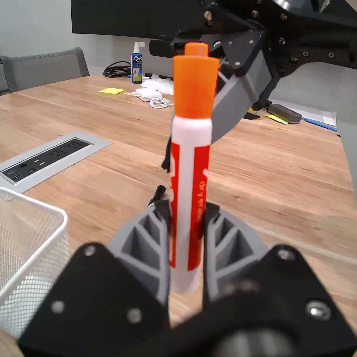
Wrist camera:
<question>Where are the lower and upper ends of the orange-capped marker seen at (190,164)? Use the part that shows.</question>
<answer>(183,293) and (196,42)</answer>
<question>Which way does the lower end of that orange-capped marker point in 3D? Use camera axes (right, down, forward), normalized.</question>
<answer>x=-0.03, y=0.90, z=0.43</answer>
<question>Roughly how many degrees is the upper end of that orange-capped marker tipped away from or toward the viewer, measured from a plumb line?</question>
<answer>10 degrees away from the viewer</answer>
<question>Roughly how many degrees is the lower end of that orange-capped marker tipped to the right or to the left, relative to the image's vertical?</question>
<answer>3 degrees to the left</answer>
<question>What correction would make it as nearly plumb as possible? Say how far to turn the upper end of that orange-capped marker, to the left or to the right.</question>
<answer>Turn it 4 degrees to the right</answer>
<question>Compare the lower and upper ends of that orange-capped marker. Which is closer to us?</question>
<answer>The upper end</answer>
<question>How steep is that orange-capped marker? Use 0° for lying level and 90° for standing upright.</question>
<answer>79 degrees</answer>
